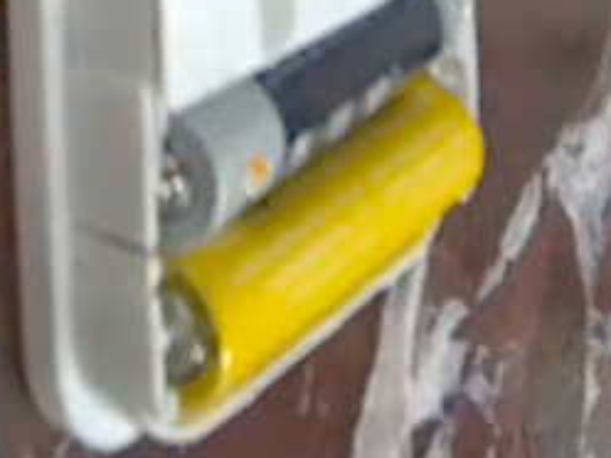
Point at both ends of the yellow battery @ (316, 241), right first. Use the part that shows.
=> (475, 118) and (157, 364)
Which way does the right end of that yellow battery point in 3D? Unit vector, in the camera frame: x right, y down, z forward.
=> x=0.56, y=-0.40, z=0.72
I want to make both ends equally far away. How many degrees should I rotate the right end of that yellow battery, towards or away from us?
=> Turn it towards us by 47°
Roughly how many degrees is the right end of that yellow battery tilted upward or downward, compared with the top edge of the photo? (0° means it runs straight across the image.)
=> Up by 38°
